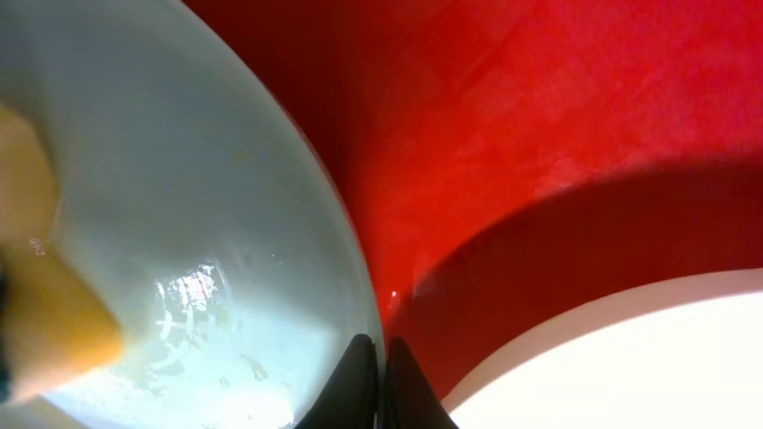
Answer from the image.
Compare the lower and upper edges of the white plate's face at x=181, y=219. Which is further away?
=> the lower edge
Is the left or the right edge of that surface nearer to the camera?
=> the right edge
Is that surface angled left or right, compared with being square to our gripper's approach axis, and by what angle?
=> left by 6 degrees
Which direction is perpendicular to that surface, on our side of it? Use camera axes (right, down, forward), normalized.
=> [-0.11, 0.34, -0.94]
